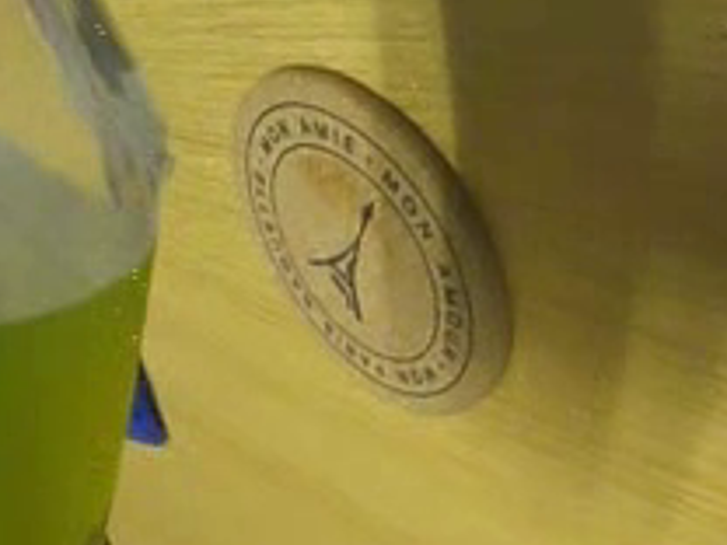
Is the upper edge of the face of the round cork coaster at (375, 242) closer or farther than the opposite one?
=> Closer
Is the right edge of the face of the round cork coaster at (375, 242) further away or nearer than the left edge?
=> Nearer
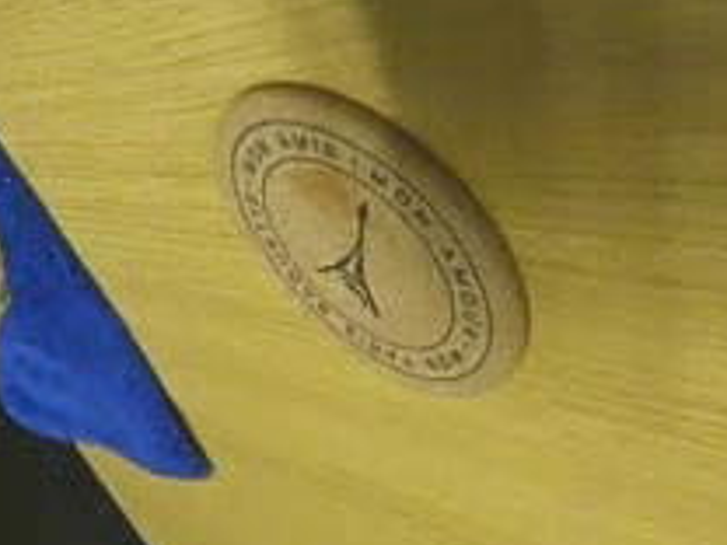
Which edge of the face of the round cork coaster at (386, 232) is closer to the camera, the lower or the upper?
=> Upper
